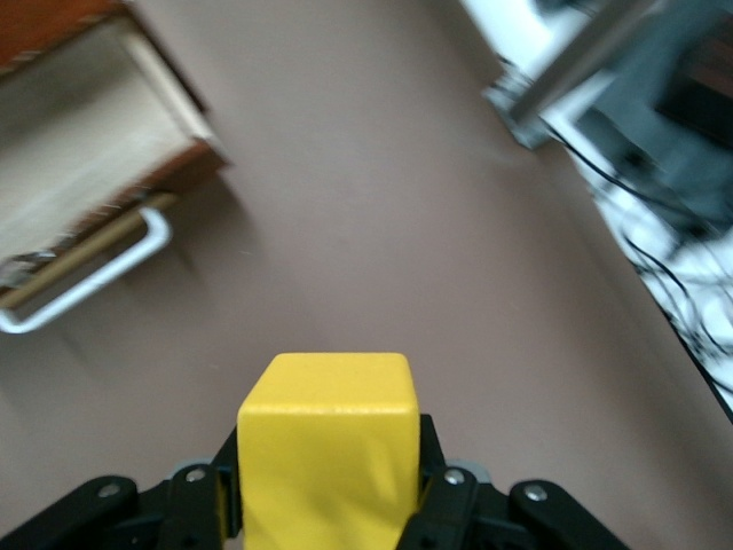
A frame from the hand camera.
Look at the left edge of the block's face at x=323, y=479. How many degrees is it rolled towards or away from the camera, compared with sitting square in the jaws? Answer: away from the camera by 1°
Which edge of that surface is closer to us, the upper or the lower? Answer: the upper edge
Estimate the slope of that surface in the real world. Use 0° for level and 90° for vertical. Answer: 8°
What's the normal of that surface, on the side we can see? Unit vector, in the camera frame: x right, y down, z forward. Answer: x=-0.01, y=0.09, z=-1.00
